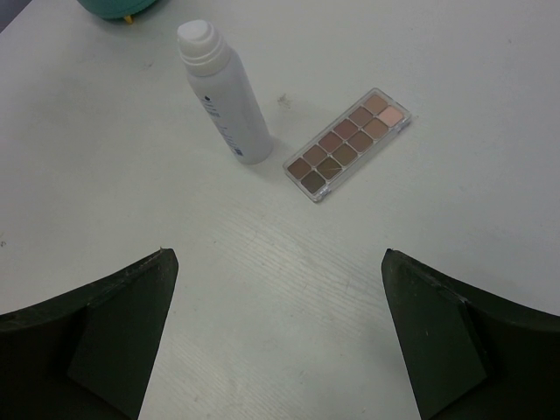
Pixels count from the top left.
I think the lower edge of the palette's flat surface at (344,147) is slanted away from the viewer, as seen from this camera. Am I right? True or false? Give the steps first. Normal (right, down, forward): (-0.17, -0.34, -0.93)
Result: False
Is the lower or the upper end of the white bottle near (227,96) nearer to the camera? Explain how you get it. Ends: upper (188,21); lower (261,161)
Axis, lower to upper (right, down, forward): (-0.22, -0.38, -0.90)
Result: The upper end
